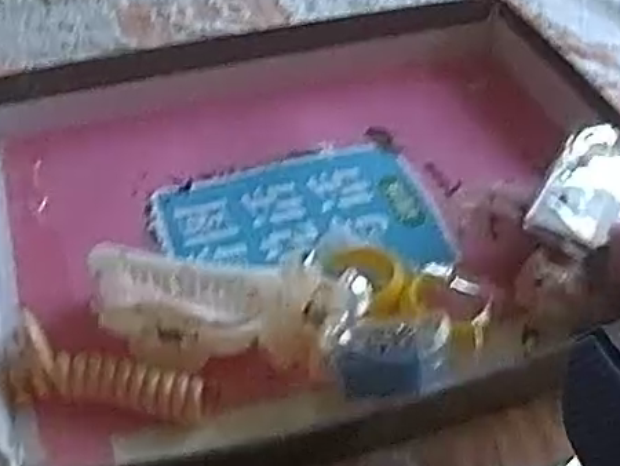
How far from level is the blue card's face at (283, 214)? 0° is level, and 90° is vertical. 4°
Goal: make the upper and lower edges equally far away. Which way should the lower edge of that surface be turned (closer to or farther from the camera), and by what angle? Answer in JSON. {"turn": "farther", "degrees": 46}
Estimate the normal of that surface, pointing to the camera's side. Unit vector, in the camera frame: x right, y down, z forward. x=0.01, y=-0.71, z=-0.71
